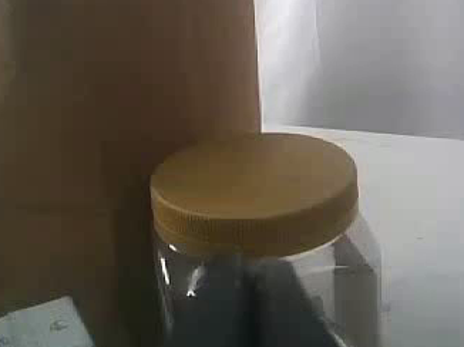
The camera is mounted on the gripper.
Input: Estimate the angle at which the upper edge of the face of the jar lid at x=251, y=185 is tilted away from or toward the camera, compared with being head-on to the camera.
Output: Away from the camera by 62 degrees.
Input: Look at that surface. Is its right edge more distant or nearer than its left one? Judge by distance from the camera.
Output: Nearer.
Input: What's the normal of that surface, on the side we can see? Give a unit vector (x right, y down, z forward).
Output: [-0.11, -0.89, -0.44]
